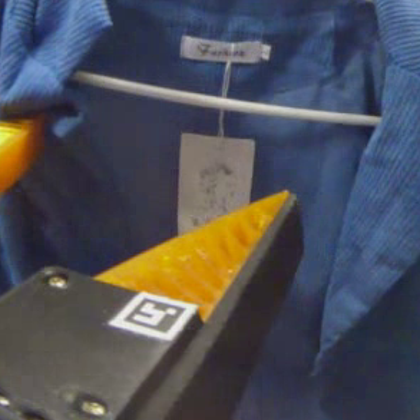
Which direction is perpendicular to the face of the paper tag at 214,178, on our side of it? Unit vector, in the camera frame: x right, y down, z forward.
[0.05, 0.51, -0.86]

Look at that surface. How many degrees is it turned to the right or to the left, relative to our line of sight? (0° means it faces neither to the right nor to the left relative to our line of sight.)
Right by 4 degrees.

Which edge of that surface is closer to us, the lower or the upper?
Upper.

